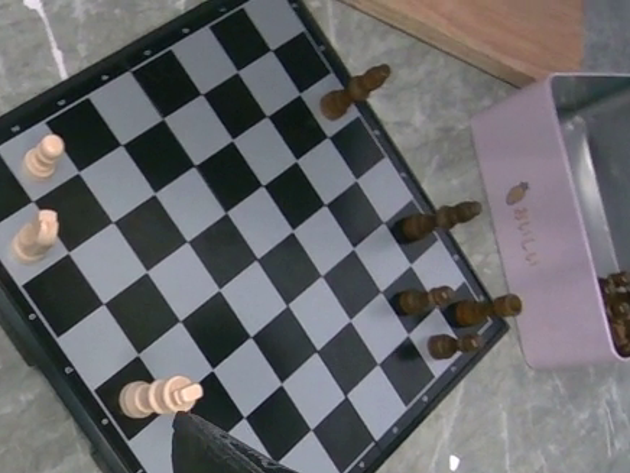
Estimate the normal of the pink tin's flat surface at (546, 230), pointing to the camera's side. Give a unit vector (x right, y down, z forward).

(-0.71, 0.03, -0.70)

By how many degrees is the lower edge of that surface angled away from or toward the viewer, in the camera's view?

1 degree away from the viewer

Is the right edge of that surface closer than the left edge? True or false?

True

